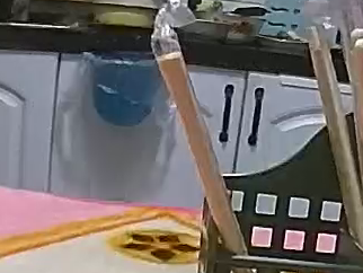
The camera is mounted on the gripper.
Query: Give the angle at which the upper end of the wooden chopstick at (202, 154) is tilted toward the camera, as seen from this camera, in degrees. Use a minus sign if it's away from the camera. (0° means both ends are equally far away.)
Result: 28
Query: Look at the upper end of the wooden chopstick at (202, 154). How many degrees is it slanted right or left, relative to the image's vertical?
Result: left by 19 deg
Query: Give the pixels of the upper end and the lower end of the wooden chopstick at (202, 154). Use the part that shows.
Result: (168, 50) and (238, 258)
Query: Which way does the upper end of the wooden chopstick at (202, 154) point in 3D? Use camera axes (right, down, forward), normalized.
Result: (-0.30, -0.85, -0.43)
